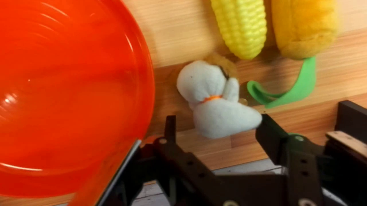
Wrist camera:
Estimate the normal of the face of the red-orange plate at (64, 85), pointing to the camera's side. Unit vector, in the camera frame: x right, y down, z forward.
(0.09, 0.33, -0.94)
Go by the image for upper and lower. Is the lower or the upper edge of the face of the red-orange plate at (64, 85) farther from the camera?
the lower edge
